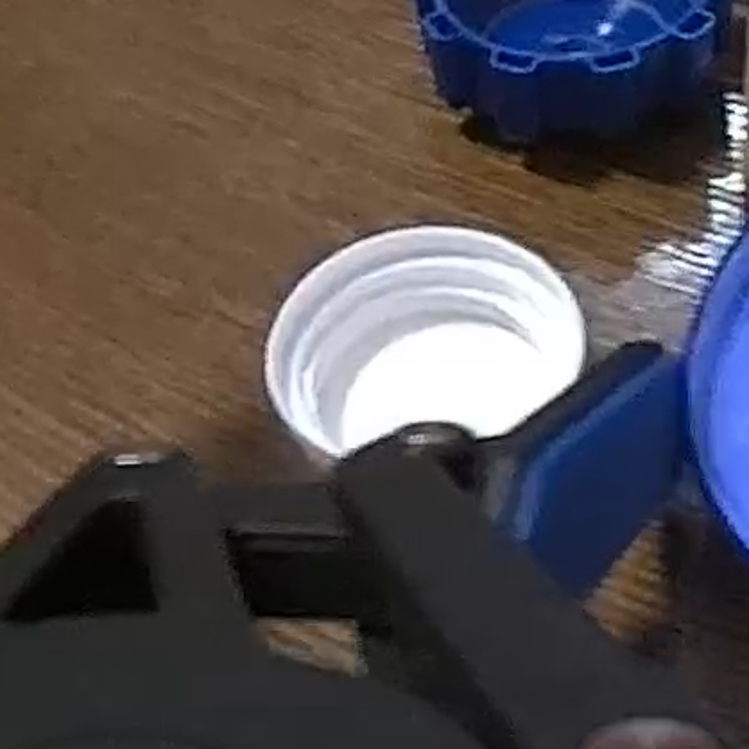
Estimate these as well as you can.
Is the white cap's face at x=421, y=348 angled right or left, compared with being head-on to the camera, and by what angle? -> Left by 13 degrees
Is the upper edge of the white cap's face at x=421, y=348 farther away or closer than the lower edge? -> Farther away
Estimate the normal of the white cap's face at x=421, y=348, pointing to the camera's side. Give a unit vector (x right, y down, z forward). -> [-0.20, -0.63, -0.75]
